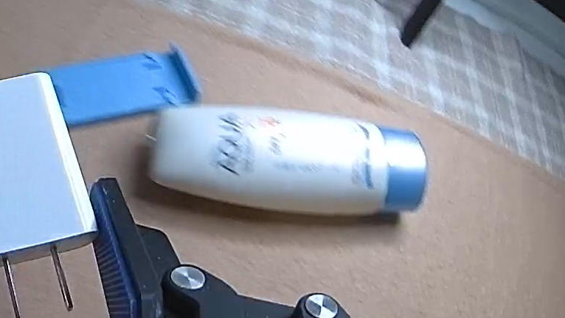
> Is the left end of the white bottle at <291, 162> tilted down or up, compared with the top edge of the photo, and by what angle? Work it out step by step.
Ends: left <153, 145>; right <427, 175>
Result: 6° up
